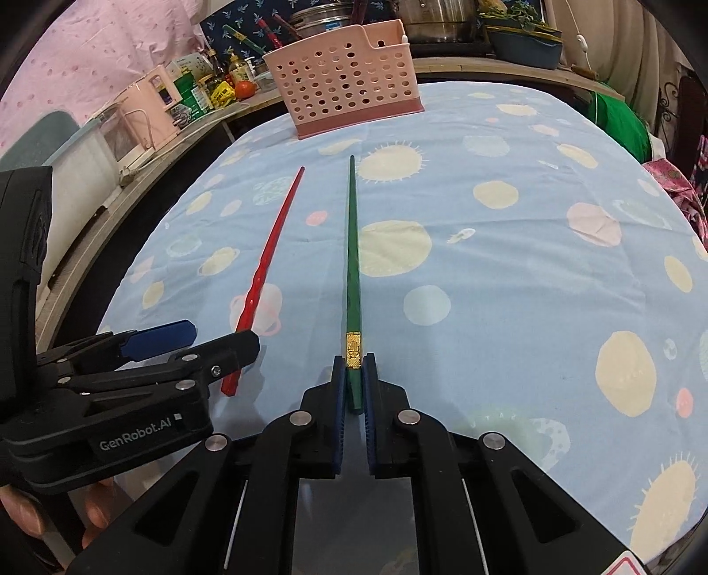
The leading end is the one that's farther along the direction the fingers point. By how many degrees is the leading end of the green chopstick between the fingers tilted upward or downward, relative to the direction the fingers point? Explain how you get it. Ends: upper 351,155; lower 355,414
Axis, lower to upper (right, down, forward): [-0.01, -0.77, 0.63]
Fingers: [0.01, -0.22, 0.98]
Result: 38 deg up
